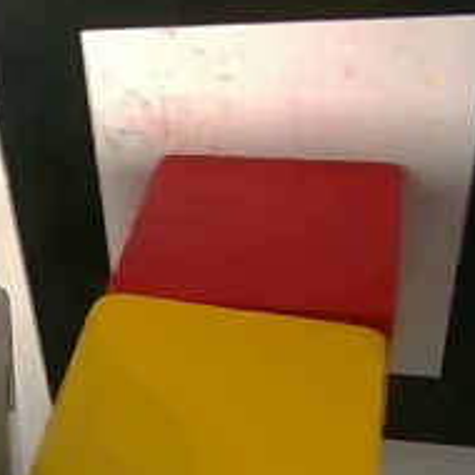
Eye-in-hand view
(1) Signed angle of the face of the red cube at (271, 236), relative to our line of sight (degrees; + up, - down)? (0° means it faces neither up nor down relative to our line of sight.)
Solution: 55
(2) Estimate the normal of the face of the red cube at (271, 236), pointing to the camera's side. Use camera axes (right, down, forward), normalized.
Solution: x=0.02, y=-0.82, z=-0.57
